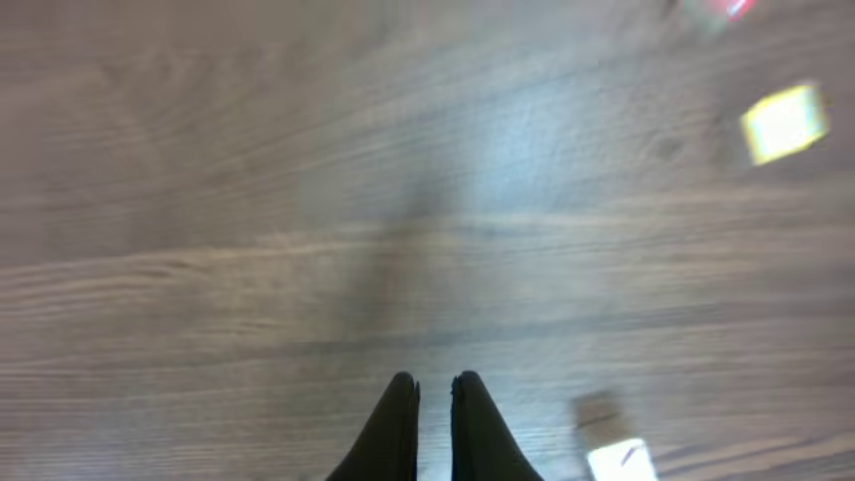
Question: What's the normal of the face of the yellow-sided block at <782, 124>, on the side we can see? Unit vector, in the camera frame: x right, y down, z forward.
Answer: x=-0.06, y=0.11, z=-0.99

